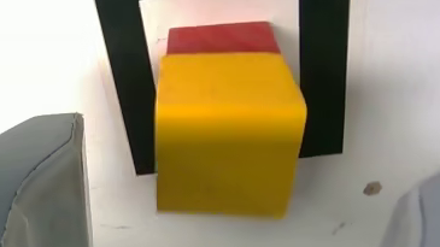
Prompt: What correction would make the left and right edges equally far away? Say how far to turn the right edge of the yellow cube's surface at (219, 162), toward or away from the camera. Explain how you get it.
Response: Normal (right, down, forward): x=0.08, y=0.50, z=-0.86
Result: Turn it 5° toward the camera

